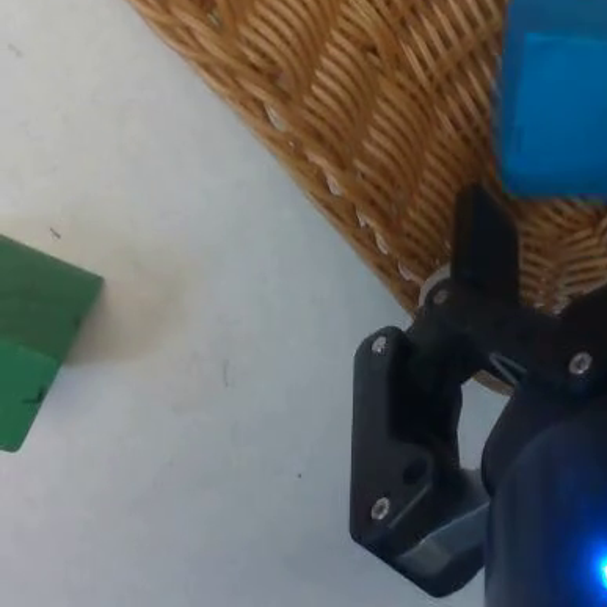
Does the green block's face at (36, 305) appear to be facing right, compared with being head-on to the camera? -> Yep
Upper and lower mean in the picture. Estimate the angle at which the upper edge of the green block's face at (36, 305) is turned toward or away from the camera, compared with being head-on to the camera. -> 47° away
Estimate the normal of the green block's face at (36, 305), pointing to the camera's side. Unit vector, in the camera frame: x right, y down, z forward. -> (0.44, -0.70, -0.57)
